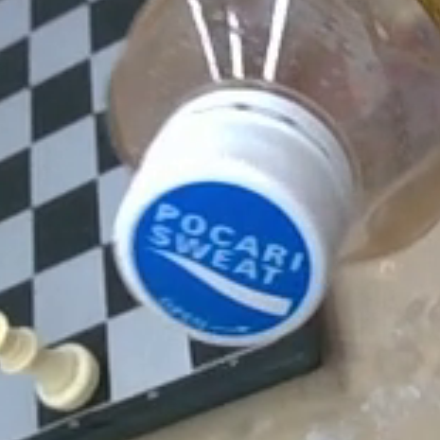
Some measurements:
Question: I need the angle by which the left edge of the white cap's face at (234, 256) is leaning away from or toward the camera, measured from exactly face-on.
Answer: Away by 16 degrees

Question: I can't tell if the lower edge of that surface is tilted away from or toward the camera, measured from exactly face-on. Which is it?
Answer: Away

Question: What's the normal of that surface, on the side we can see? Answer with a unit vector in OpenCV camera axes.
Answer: x=-0.24, y=0.53, z=-0.81

